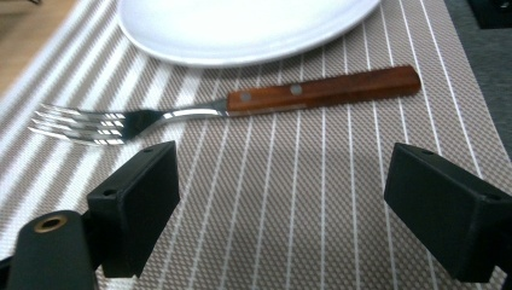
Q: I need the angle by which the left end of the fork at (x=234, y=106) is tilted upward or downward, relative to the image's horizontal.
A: 9 deg down.
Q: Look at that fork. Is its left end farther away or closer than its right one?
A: Farther away.
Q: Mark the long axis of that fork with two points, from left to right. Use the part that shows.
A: (x=32, y=139) and (x=420, y=76)
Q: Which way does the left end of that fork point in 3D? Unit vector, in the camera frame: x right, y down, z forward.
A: [-0.98, 0.13, 0.17]
